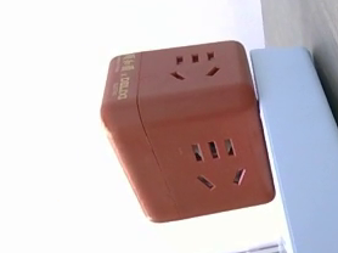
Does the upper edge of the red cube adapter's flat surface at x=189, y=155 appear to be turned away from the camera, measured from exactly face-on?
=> nope
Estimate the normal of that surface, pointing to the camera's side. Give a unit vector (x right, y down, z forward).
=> (-0.01, 0.53, -0.85)
